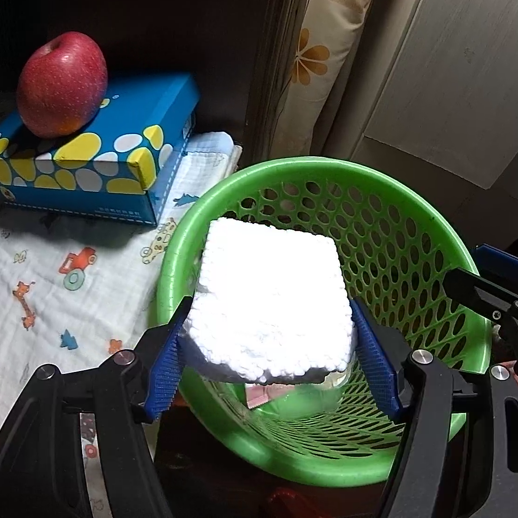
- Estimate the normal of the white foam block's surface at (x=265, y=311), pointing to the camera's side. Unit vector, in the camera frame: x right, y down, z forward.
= x=0.19, y=-0.47, z=-0.86
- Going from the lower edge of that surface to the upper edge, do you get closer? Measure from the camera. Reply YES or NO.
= NO
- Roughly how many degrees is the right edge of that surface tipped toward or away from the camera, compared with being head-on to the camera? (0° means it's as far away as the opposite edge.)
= 13 deg away
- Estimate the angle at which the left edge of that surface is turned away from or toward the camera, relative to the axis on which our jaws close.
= 12 deg toward
